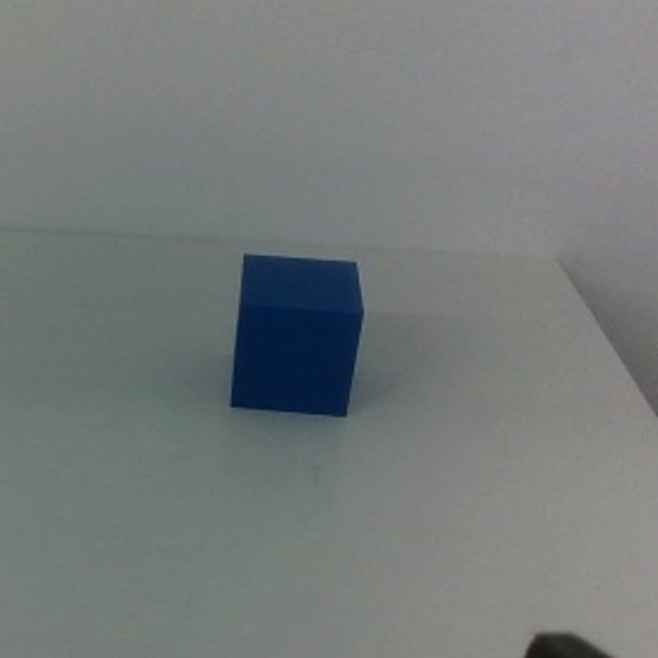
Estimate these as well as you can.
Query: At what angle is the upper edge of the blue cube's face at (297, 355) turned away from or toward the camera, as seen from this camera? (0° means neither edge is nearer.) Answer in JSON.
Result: {"direction": "toward", "degrees": 39}
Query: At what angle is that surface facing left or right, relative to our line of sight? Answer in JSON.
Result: {"direction": "left", "degrees": 2}
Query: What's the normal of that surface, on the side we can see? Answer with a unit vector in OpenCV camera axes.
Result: (-0.01, 0.61, -0.79)
